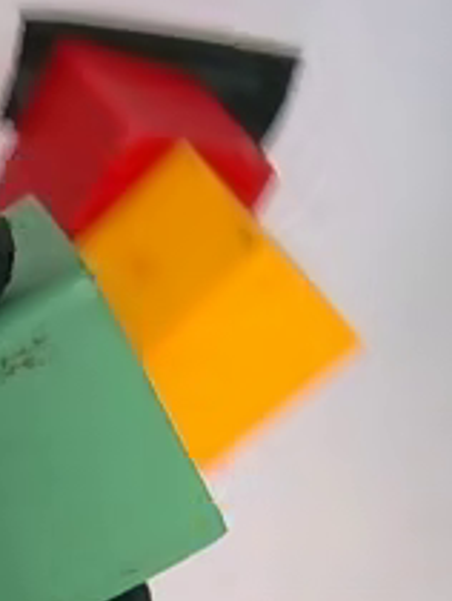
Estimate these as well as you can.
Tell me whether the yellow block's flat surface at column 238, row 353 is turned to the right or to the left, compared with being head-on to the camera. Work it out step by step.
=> Normal (right, down, forward): x=0.39, y=0.46, z=-0.80
Result: Right
